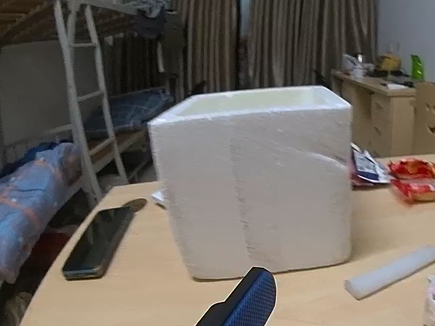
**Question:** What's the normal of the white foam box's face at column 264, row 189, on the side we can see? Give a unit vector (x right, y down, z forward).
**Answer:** (-0.15, 0.34, -0.93)

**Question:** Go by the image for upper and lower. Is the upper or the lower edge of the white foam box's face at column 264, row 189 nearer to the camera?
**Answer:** upper

